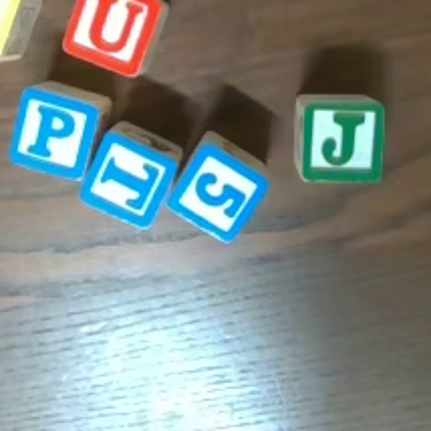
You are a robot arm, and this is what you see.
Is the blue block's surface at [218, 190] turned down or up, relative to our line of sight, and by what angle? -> 15 deg down
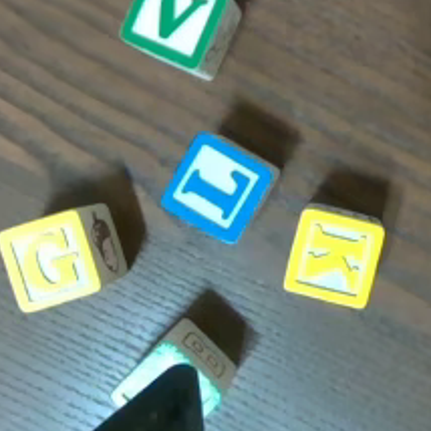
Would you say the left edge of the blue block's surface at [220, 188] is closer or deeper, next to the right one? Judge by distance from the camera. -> deeper
